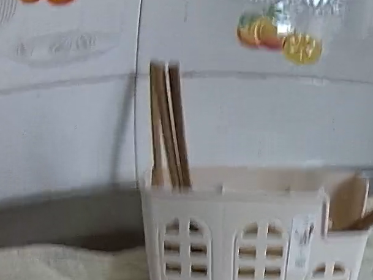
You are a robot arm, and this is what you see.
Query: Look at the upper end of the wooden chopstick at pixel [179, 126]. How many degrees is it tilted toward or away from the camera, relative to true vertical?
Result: 20° toward
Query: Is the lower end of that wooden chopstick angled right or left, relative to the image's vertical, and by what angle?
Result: 6° right
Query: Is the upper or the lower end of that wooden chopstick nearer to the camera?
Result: Upper
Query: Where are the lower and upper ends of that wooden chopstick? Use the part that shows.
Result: [186, 189] and [173, 62]
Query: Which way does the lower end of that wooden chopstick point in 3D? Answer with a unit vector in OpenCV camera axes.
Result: x=0.10, y=0.84, z=0.54
